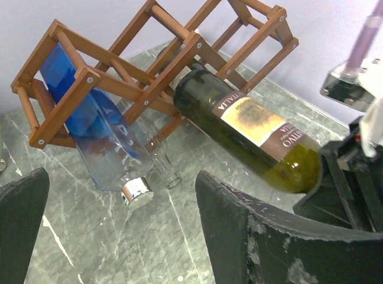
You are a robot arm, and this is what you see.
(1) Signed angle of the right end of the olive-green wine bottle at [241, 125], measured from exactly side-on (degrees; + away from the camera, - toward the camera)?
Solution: -17
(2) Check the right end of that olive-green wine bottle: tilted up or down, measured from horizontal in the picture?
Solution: Down.
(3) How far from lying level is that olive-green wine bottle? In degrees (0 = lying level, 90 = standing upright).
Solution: 1°.
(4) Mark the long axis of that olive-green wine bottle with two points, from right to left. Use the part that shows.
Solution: [318, 183] and [175, 77]
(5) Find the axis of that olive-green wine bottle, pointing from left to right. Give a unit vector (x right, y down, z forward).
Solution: (0.69, 0.63, -0.36)
